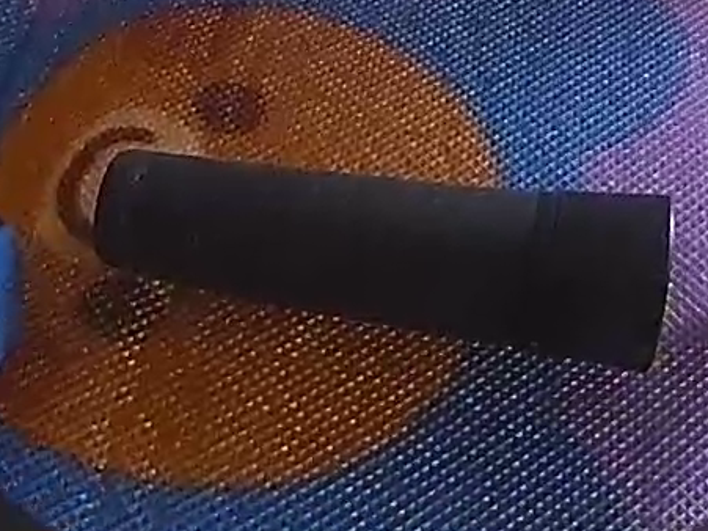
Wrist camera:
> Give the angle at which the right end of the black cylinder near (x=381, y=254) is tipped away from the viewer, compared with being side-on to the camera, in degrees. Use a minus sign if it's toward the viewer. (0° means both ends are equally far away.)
-26
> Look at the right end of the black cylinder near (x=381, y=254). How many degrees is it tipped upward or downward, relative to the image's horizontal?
9° downward
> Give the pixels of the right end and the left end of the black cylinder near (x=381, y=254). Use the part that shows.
(x=667, y=293) and (x=96, y=202)
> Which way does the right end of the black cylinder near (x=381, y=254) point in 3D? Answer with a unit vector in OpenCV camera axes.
x=0.89, y=0.15, z=-0.43
